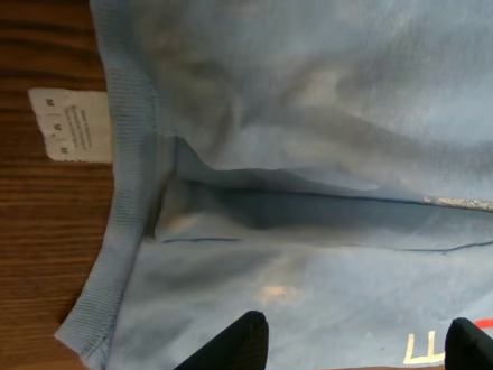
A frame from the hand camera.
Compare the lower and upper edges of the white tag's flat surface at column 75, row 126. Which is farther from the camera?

Lower.

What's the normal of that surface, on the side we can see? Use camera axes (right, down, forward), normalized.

x=-0.07, y=0.46, z=-0.88

